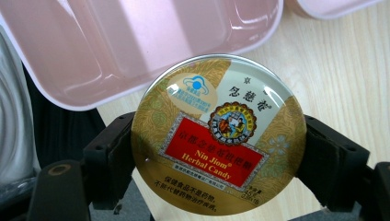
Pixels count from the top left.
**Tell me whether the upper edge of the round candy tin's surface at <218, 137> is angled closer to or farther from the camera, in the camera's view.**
Closer

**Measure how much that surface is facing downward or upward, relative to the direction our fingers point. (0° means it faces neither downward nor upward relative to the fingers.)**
Up by 2°

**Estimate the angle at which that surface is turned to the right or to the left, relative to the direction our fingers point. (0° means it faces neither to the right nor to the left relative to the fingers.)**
Left by 2°

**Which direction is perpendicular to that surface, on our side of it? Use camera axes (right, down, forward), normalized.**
[-0.03, 0.27, -0.96]

